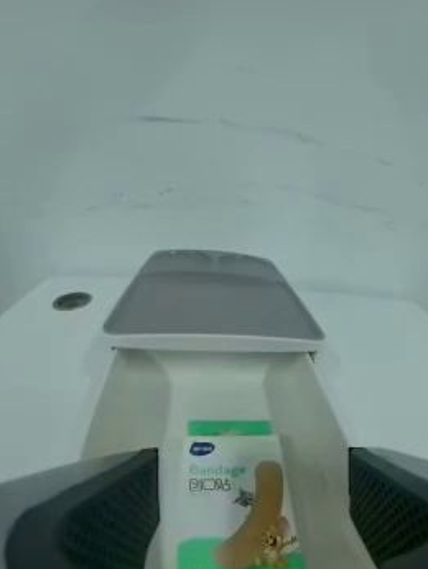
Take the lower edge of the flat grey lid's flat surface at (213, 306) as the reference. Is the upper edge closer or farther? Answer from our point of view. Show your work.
Normal (right, down, forward): (0.07, -0.92, -0.38)
Result: farther
